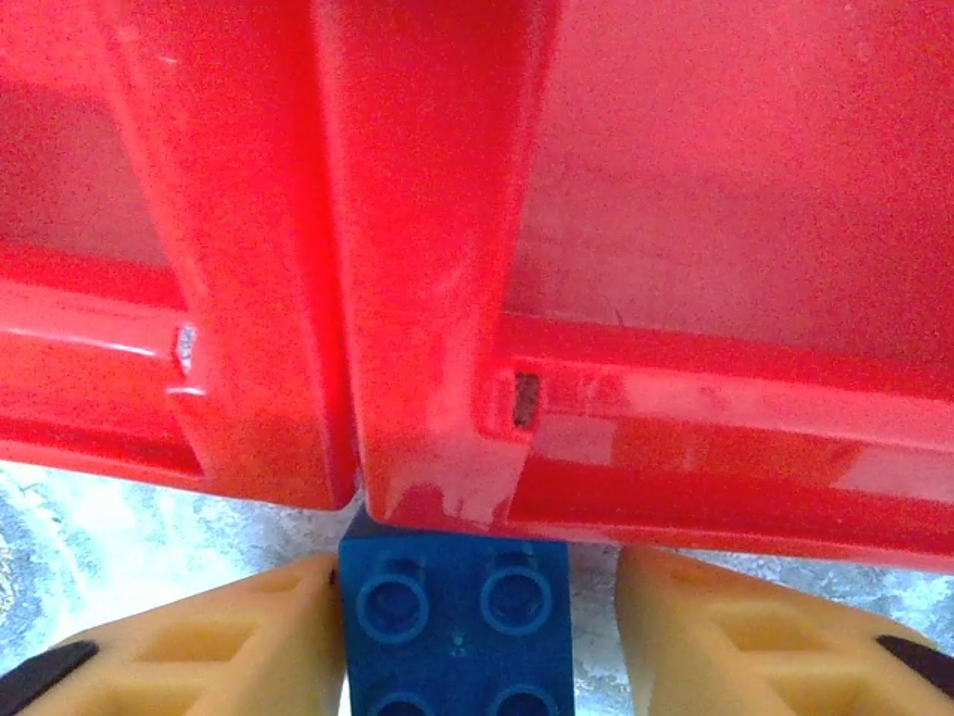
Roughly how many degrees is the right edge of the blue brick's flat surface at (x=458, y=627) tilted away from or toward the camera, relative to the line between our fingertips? away by 1 degree
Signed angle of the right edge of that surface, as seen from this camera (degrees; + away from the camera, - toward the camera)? -1
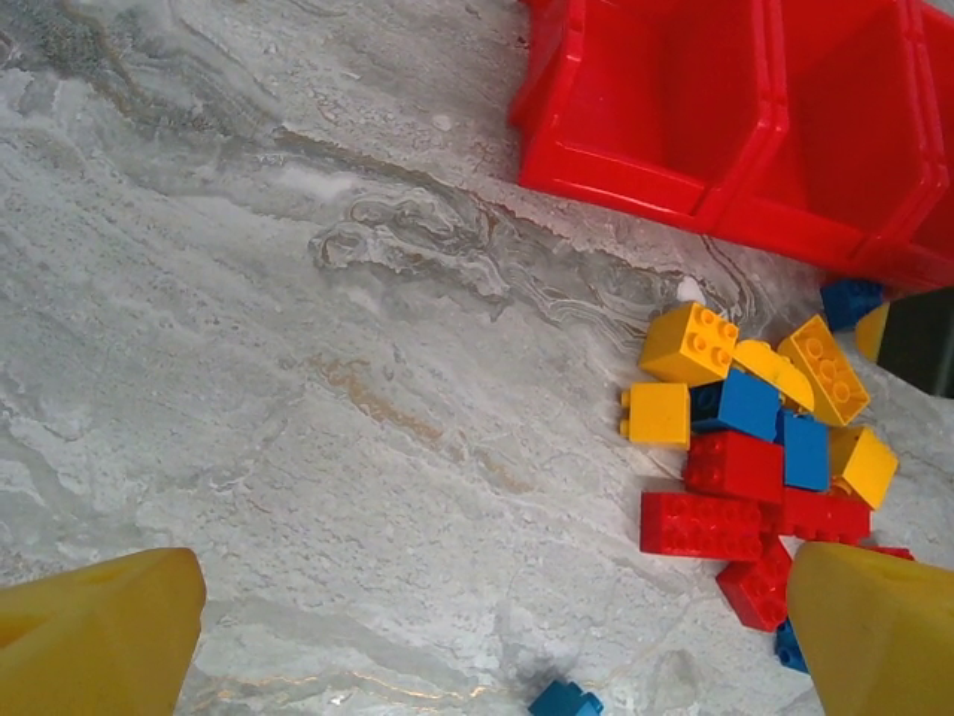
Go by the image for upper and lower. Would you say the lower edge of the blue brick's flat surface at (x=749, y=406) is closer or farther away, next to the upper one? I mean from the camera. closer
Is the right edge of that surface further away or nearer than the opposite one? further away
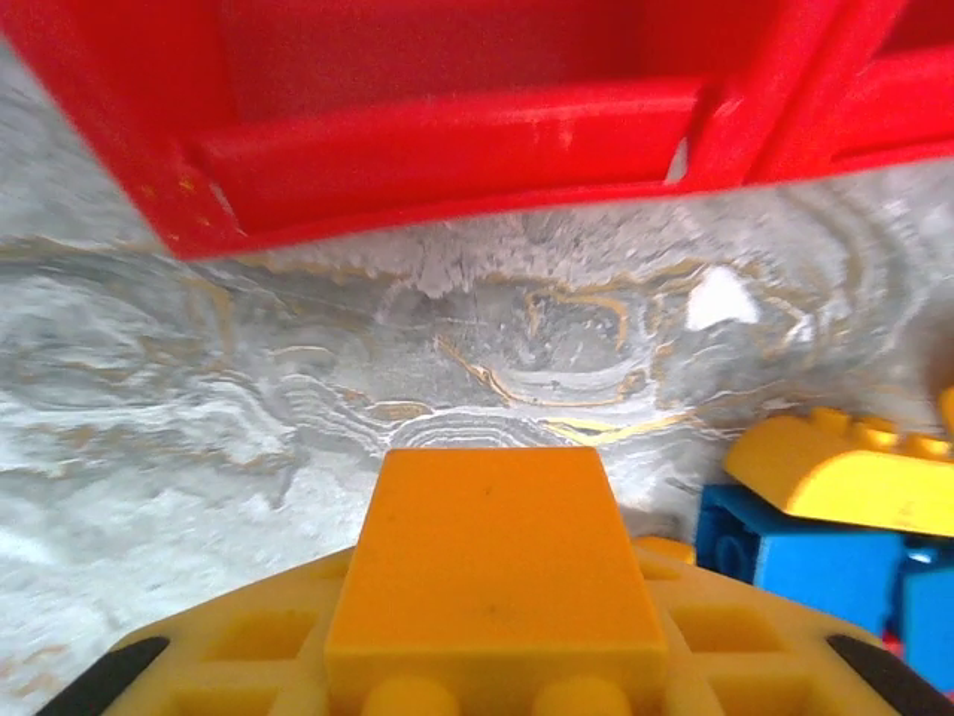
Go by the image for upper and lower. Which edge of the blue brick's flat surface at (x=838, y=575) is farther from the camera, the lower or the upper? lower
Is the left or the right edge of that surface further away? right
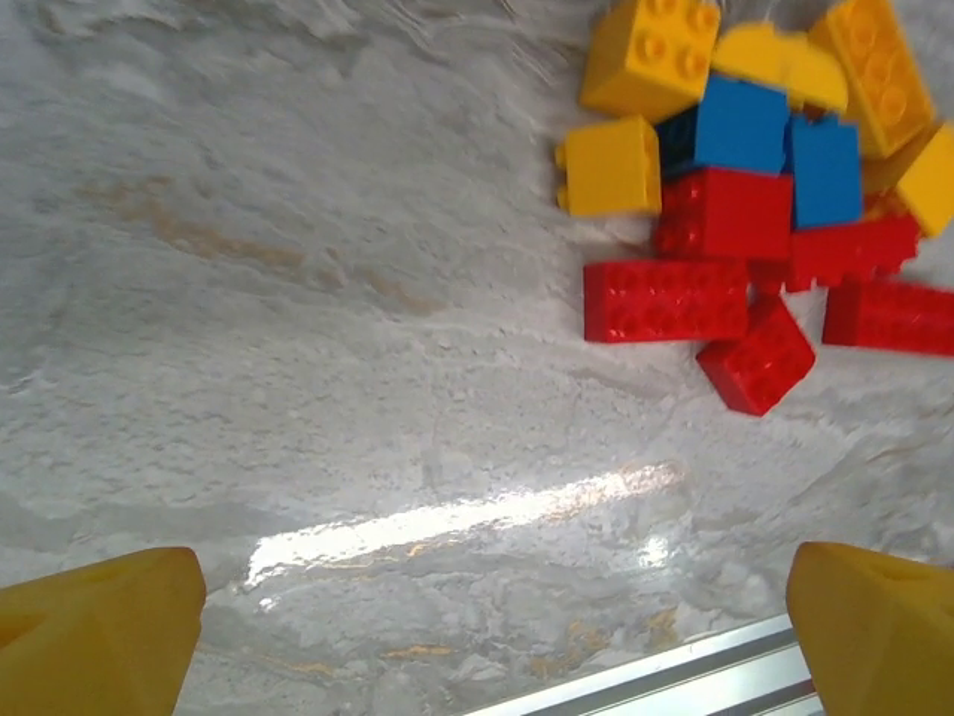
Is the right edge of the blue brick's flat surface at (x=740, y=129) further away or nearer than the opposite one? further away
